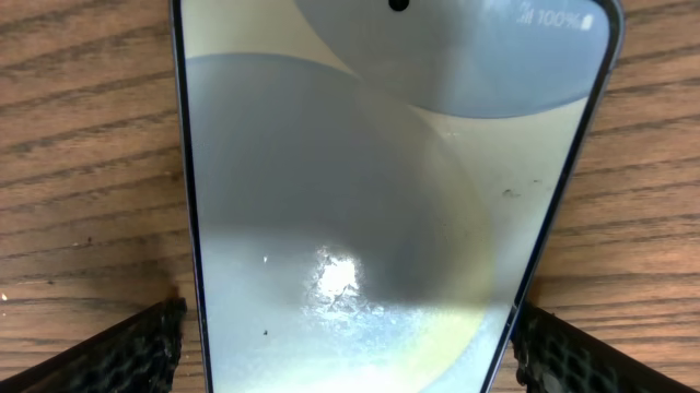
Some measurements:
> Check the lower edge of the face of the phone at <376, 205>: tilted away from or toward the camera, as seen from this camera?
Away.
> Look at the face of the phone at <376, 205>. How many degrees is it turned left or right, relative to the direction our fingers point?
Left by 1°.
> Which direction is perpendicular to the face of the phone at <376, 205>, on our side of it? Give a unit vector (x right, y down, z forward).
[-0.02, 0.39, -0.92]
